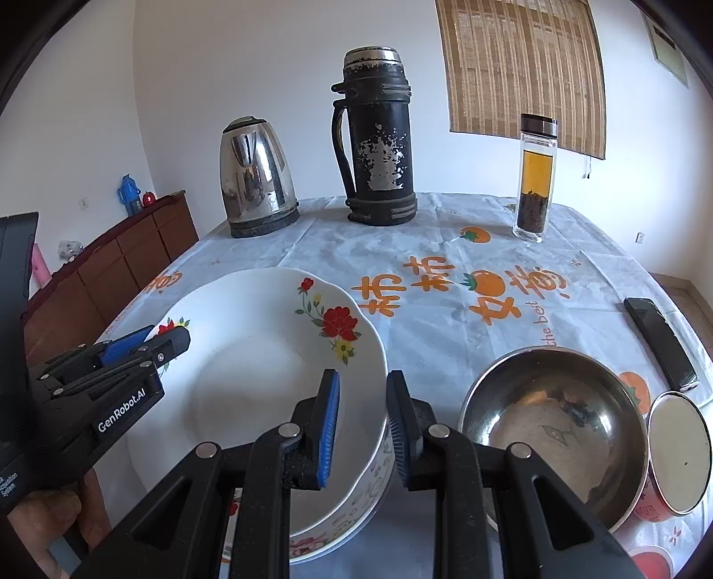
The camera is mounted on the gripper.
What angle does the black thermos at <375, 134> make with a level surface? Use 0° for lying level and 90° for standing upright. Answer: 86 degrees
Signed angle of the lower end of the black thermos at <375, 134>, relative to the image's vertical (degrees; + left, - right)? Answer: -2
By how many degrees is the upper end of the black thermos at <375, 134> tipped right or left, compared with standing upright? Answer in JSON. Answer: {"direction": "right", "degrees": 3}
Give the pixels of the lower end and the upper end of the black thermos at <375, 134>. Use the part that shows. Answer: <377, 226> and <372, 46>
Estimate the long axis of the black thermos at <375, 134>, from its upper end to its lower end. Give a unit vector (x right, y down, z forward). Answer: x=0.05, y=0.81, z=0.58
